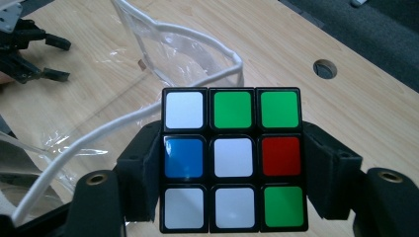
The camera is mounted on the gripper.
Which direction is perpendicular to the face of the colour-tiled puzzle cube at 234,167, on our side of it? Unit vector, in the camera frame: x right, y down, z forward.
(0.00, -0.16, -0.99)

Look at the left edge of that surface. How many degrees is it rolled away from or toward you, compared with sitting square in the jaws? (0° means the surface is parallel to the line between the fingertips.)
1° away from me

